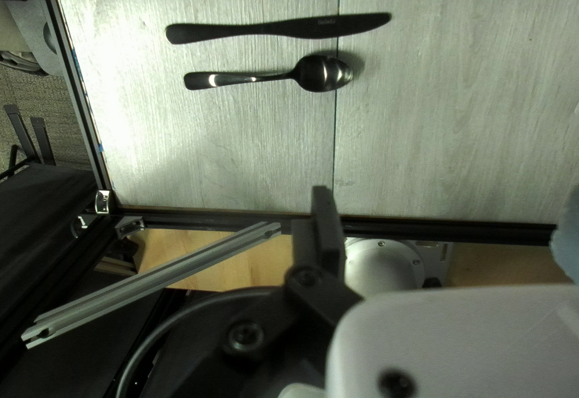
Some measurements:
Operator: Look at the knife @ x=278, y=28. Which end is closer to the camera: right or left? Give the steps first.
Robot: Ends: left x=165, y=33; right x=390, y=23
Axis, right to left (right, down, forward): (-0.99, -0.03, 0.14)
Result: The right end.
